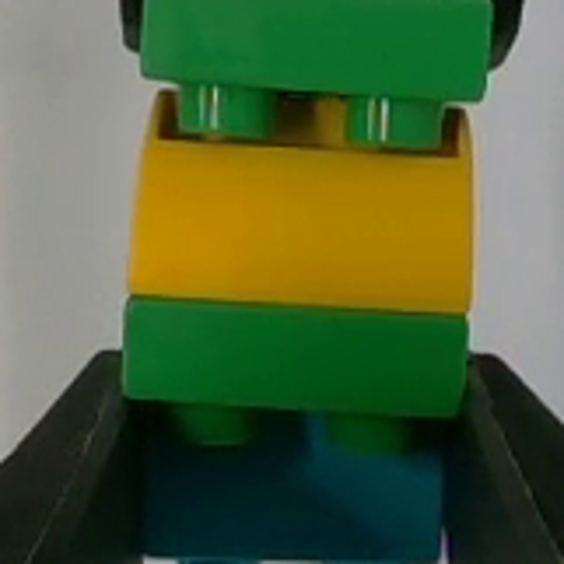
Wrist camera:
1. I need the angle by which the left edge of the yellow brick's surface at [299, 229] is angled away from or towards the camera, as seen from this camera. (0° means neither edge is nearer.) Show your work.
Normal (right, down, forward): [-0.01, -0.05, -1.00]
Result: 0°
